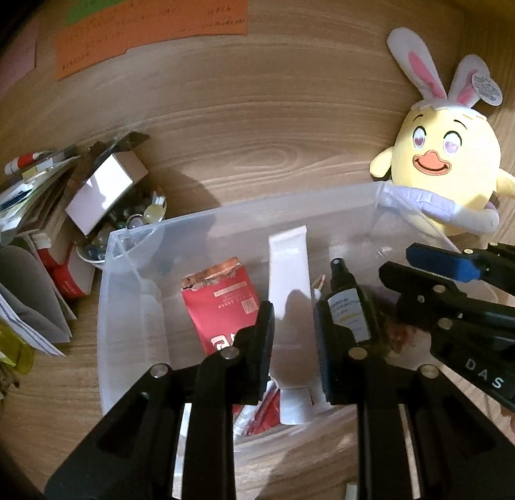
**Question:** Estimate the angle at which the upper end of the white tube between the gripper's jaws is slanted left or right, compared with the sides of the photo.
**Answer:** 3 degrees left.

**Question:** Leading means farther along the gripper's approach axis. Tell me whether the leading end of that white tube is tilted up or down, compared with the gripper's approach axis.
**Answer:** Up.

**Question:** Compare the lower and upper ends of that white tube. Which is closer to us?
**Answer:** Lower.

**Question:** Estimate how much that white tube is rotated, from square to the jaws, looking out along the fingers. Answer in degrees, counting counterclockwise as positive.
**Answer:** 4

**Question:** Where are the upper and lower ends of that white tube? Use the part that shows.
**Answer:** <288, 226> and <298, 424>

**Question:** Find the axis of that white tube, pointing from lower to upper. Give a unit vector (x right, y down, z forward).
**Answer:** (0.03, -0.88, 0.48)

